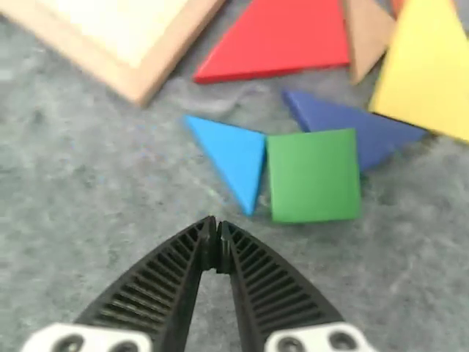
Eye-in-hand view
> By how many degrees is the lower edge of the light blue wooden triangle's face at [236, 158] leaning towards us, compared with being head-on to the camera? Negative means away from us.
8
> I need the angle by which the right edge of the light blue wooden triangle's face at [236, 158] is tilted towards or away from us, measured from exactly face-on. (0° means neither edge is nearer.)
away by 5 degrees
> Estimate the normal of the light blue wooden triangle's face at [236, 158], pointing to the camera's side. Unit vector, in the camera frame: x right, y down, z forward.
(0.08, -0.09, -0.99)
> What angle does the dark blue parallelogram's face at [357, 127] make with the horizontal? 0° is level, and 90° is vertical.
3 degrees
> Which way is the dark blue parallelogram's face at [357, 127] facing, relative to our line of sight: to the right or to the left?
right
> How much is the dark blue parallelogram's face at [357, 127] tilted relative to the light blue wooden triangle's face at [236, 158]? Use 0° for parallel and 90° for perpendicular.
3 degrees
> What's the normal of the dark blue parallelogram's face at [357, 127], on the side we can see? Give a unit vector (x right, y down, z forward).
(0.09, -0.04, -0.99)
